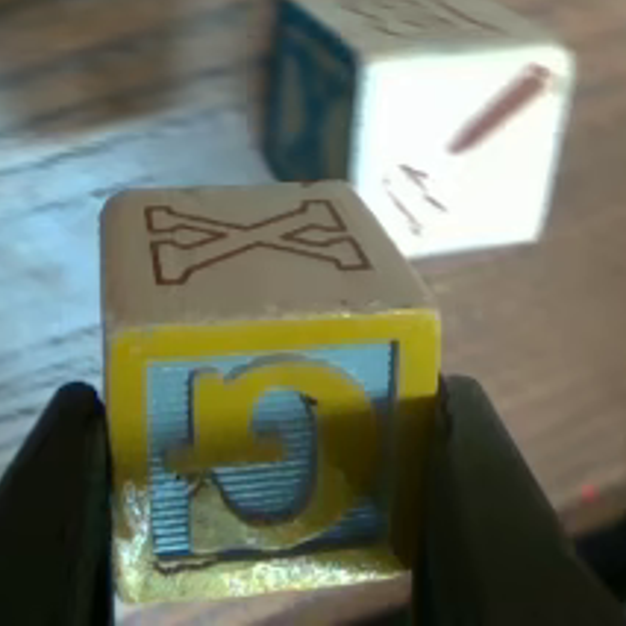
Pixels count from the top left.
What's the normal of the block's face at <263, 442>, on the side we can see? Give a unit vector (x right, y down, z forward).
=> [0.18, 0.35, -0.92]
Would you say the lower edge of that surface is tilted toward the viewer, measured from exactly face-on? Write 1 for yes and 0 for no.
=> 0
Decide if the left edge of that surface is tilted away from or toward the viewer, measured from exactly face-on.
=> toward
